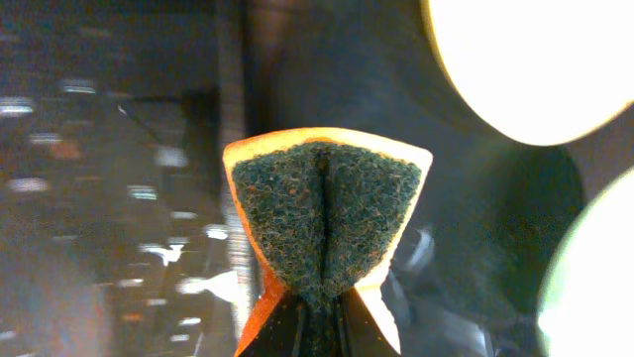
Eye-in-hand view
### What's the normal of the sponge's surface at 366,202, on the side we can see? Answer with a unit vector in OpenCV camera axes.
[0.05, 0.08, -1.00]

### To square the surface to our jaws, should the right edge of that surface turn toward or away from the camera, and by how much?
turn it toward the camera by 4°

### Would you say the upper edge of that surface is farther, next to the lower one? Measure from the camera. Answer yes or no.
no

